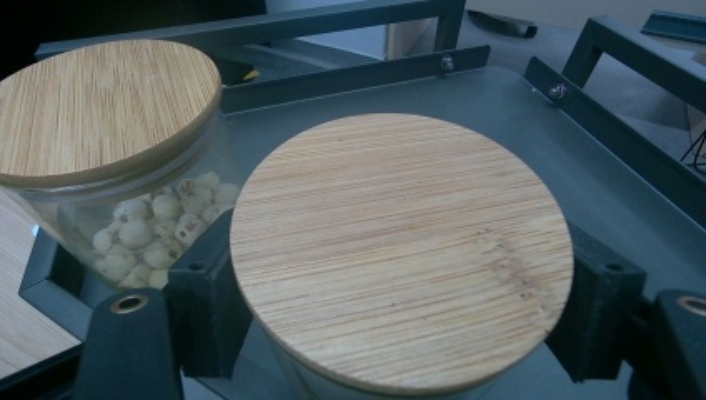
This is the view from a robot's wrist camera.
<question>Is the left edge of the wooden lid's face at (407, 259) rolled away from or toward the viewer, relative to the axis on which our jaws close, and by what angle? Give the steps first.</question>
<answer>Normal (right, down, forward): (-0.01, -0.67, -0.75)
Line between the fingertips: (1.00, 0.01, 0.01)
Result: 1° away</answer>
